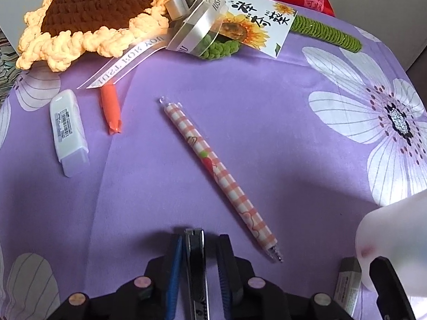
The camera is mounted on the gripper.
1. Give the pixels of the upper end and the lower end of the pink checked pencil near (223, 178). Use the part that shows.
(162, 97) and (282, 261)
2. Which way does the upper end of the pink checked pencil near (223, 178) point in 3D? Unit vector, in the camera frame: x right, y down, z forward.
(-0.57, -0.76, 0.32)
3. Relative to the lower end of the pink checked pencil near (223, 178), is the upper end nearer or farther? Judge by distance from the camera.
farther
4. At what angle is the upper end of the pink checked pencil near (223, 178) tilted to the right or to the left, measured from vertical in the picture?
36 degrees to the left
